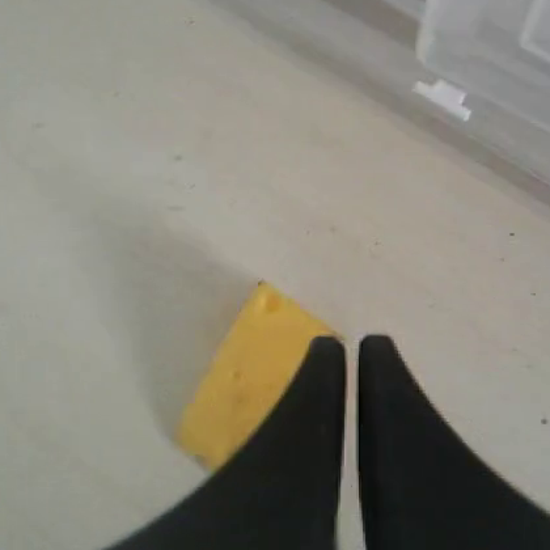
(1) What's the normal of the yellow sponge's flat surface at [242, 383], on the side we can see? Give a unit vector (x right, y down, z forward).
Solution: (-0.43, 0.07, -0.90)
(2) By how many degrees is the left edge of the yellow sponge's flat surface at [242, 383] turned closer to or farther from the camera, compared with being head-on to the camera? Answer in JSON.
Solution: {"direction": "farther", "degrees": 29}
